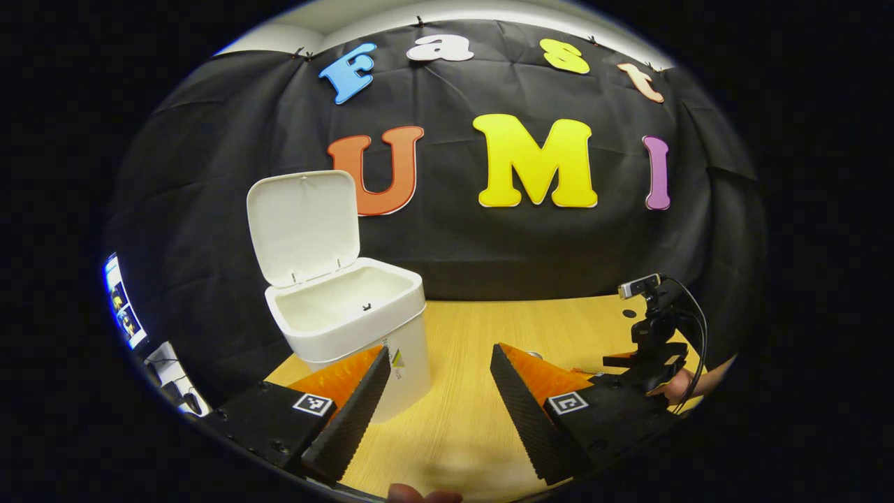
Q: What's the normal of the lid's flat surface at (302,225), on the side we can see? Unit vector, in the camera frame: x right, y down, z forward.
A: (0.82, 0.21, -0.53)
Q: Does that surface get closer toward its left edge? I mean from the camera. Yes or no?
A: Yes
